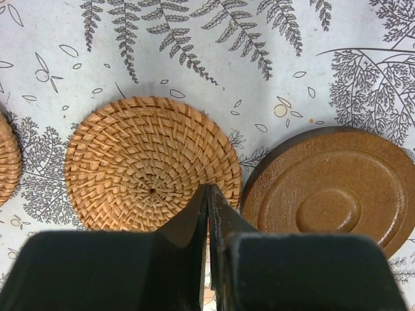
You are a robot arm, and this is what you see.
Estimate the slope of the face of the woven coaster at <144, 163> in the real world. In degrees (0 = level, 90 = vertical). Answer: 1 degree
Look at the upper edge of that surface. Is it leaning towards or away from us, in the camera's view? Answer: towards
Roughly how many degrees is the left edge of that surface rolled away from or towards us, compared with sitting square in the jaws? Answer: towards by 1 degree
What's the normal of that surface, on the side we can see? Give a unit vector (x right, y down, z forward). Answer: [0.01, 0.31, -0.95]
